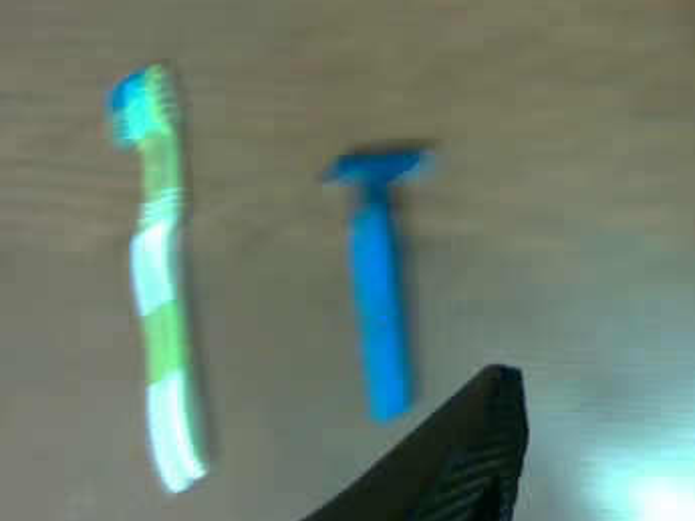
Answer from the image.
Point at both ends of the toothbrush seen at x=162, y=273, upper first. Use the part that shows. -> x=148, y=65 and x=177, y=492
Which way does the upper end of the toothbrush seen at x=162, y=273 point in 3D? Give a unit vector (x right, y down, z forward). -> x=-0.09, y=-0.99, z=-0.08
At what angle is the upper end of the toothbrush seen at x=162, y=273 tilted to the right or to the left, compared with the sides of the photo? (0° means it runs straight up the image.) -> To the left by 4 degrees
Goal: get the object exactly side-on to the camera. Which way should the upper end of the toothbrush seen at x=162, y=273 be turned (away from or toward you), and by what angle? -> Turn it away from me by 4 degrees
